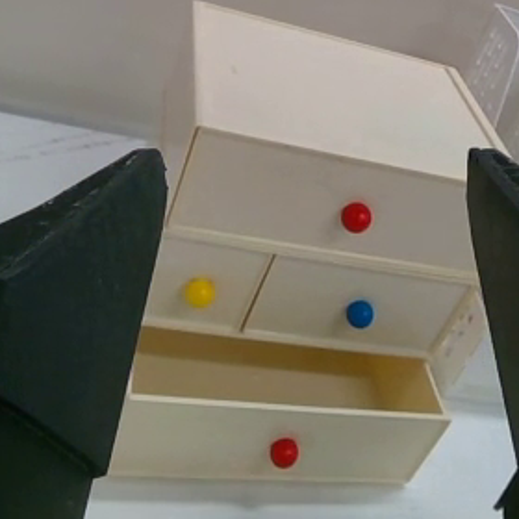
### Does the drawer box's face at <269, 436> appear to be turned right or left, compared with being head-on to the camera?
Right

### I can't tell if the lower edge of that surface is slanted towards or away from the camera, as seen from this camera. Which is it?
Away from the camera

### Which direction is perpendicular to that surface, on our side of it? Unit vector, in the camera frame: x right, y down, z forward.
[0.11, 0.71, -0.69]

